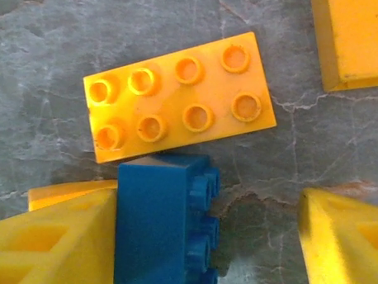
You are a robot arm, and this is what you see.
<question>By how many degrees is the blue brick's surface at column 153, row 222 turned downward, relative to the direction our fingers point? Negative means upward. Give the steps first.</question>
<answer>Normal (right, down, forward): (-0.22, 0.05, -0.97)
Fingers: (0.05, -0.59, 0.80)
Result: -33</answer>
